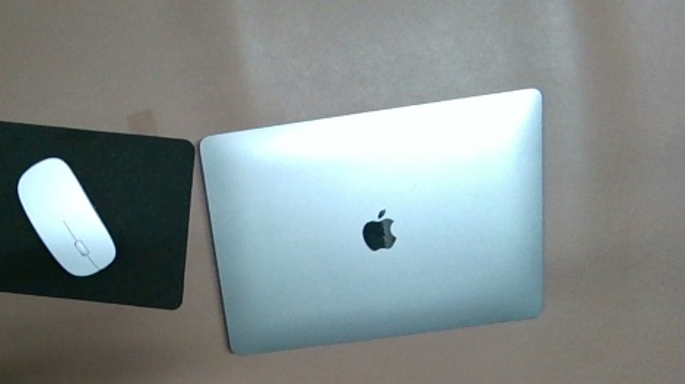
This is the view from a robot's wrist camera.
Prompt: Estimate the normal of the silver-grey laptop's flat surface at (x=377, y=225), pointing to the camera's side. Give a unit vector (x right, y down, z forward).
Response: (0.18, 0.07, -0.98)

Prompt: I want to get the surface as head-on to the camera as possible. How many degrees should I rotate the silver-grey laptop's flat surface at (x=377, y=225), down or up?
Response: turn it 7 degrees up

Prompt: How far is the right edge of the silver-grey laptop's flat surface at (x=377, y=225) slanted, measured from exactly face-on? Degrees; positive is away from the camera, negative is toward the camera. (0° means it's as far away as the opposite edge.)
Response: 14

